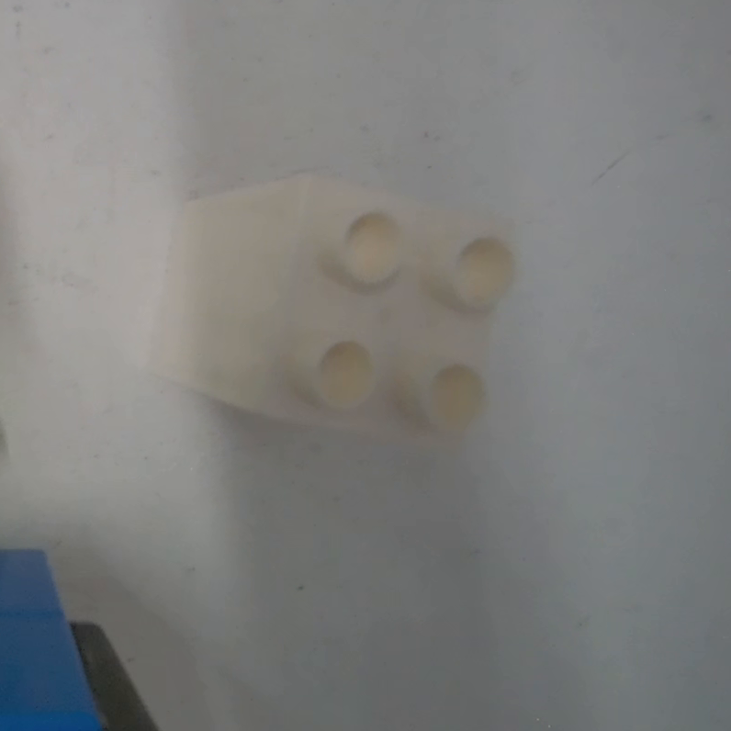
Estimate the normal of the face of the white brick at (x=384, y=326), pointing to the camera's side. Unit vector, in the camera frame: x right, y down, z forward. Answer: [0.67, 0.10, -0.73]
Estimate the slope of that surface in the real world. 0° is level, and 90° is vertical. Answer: 3 degrees.
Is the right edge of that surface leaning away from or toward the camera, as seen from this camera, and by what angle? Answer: Away by 43 degrees.
